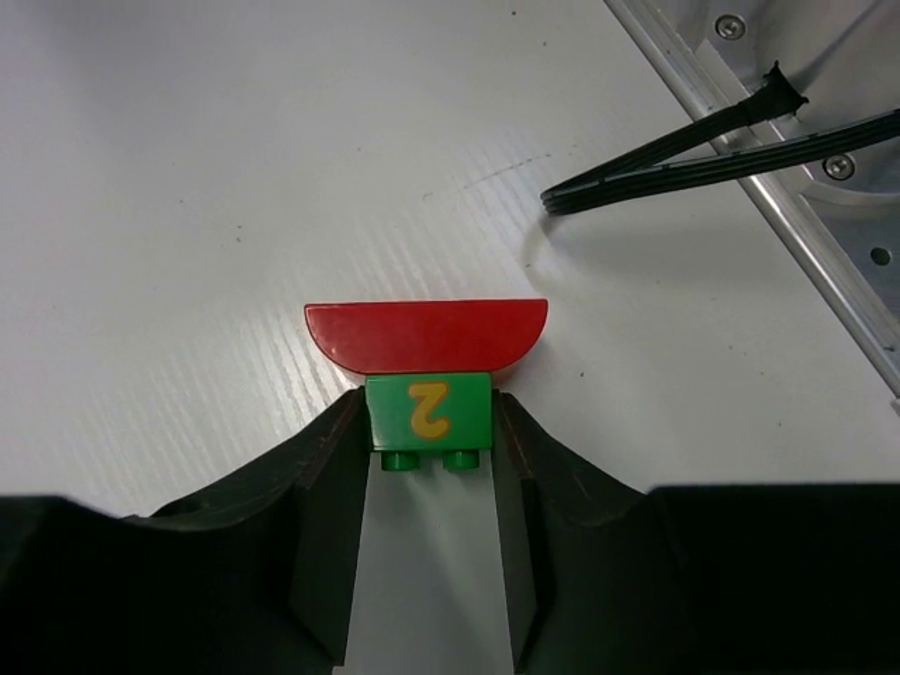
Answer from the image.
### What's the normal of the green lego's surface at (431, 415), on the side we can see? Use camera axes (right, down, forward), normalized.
(0.01, -0.17, -0.99)

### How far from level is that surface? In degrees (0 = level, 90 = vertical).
5°

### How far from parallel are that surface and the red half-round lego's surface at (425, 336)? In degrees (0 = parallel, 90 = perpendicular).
3°

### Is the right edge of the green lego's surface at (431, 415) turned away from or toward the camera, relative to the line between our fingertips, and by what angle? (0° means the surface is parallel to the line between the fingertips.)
1° away

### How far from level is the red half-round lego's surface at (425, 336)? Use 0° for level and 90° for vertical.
8°

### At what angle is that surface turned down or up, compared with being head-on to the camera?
7° up

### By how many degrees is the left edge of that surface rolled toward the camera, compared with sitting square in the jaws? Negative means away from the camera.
2

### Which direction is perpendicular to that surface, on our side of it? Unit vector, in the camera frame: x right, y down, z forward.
(0.02, -0.12, -0.99)

